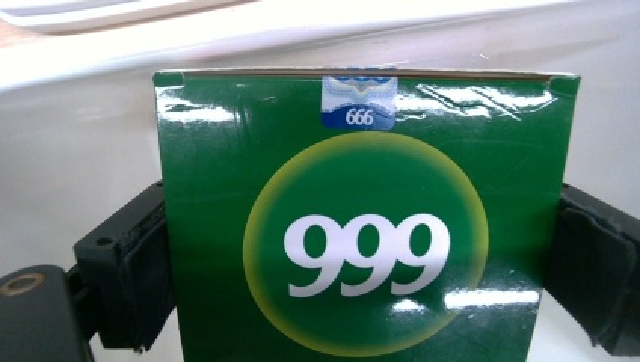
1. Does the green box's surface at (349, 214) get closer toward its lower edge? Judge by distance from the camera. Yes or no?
No
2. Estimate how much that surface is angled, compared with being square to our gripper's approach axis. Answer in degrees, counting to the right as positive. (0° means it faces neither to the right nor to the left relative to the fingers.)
2
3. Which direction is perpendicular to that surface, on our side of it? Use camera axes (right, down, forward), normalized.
[0.04, 0.22, -0.98]
